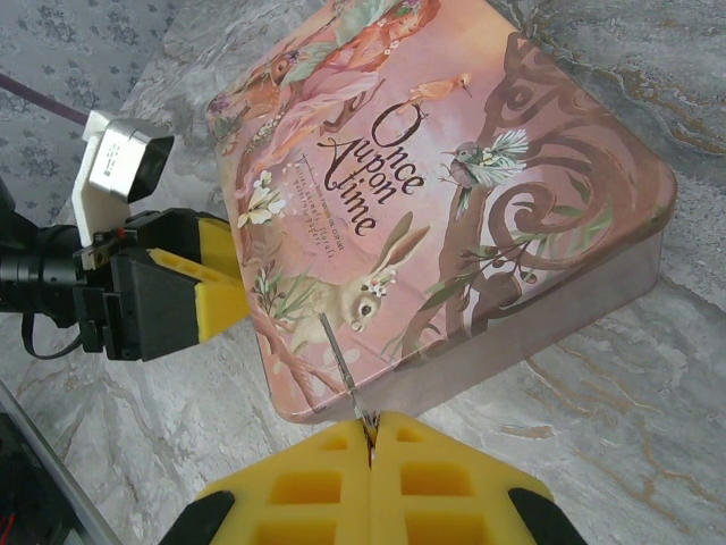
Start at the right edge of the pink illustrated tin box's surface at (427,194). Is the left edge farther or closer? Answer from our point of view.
Farther.
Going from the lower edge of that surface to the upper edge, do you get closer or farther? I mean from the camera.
Farther.
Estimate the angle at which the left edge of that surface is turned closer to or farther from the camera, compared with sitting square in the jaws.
Farther by 27°.
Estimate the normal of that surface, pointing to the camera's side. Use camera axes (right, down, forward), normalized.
(-0.47, -0.36, -0.81)
